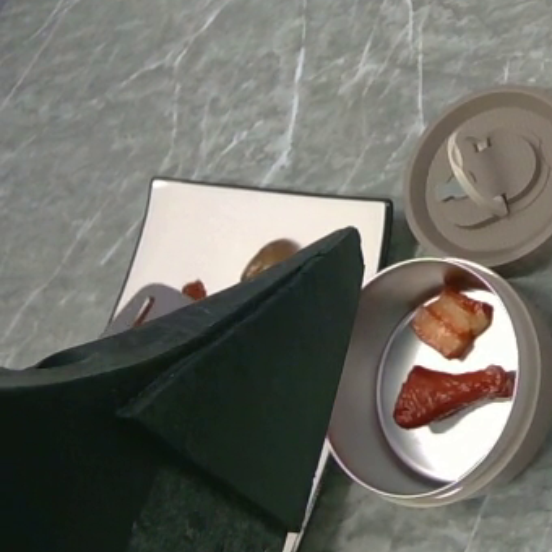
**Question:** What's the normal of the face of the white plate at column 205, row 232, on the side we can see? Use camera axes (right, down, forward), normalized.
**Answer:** x=-0.62, y=-0.11, z=-0.78

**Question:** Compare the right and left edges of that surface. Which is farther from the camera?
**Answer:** The left edge.

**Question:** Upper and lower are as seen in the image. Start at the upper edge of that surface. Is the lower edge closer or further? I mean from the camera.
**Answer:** Closer.

